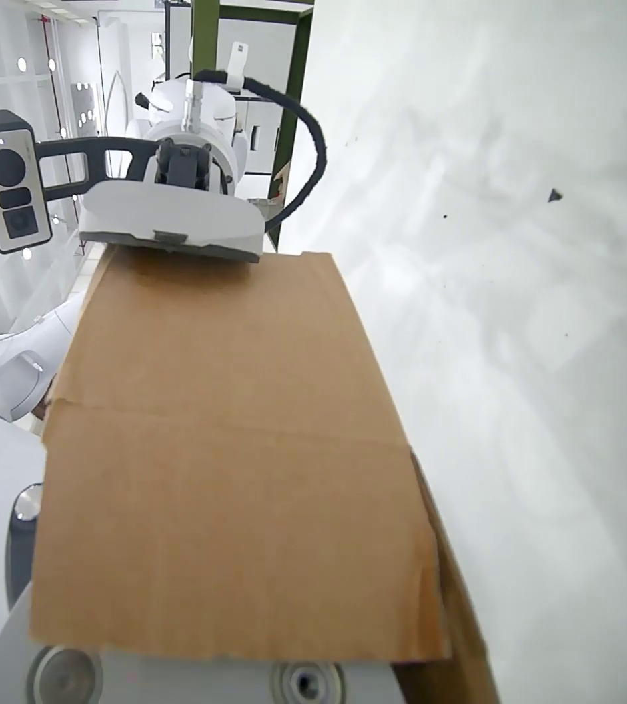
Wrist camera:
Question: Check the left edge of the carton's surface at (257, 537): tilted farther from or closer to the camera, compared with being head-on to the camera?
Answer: closer

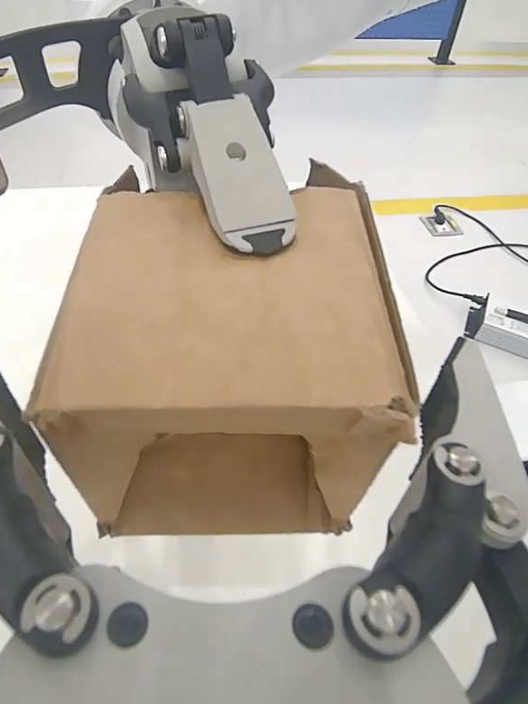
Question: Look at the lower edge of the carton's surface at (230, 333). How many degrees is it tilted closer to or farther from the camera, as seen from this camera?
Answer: closer by 35°

